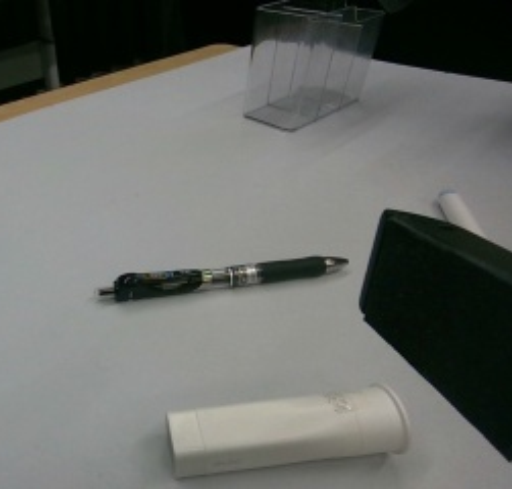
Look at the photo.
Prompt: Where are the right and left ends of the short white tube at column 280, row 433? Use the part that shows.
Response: column 407, row 419 and column 169, row 446

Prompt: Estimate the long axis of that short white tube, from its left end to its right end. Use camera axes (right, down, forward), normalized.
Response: (0.95, -0.12, 0.28)

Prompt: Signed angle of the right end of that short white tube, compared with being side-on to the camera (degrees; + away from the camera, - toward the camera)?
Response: 16

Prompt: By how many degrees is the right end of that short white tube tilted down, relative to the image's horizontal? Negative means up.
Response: -6

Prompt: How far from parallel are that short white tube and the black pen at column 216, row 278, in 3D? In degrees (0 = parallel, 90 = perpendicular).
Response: 6°

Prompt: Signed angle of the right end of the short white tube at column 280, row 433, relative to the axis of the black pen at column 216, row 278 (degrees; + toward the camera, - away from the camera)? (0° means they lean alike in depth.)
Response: 6

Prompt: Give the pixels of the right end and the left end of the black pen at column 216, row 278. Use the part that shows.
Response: column 348, row 264 and column 98, row 290

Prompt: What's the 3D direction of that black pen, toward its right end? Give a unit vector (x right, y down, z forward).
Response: (0.92, -0.10, 0.38)

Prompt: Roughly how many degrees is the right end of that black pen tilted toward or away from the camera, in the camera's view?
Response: Away from the camera by 18°

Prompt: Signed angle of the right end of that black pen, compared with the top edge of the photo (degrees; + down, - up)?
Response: -6

